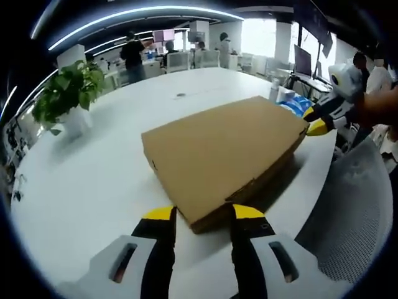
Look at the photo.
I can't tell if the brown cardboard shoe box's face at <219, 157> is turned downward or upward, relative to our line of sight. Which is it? upward
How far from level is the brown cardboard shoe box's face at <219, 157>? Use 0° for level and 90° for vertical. 2°
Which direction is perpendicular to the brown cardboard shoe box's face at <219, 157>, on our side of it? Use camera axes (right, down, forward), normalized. [-0.01, -0.70, -0.71]
